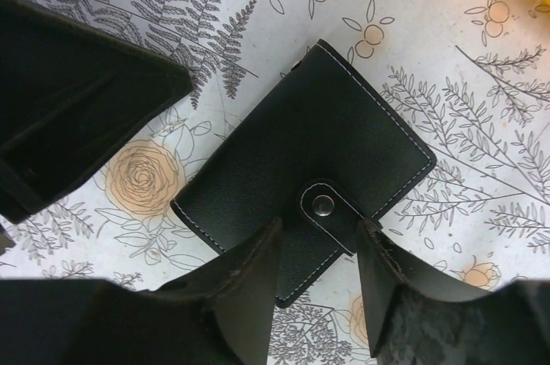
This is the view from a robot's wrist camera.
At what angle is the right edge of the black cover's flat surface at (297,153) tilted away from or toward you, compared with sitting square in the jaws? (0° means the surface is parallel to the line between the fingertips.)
Toward by 1°.
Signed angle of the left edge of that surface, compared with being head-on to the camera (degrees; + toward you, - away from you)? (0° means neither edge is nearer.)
-6
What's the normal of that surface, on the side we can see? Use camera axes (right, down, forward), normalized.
(-0.16, 0.13, -0.98)
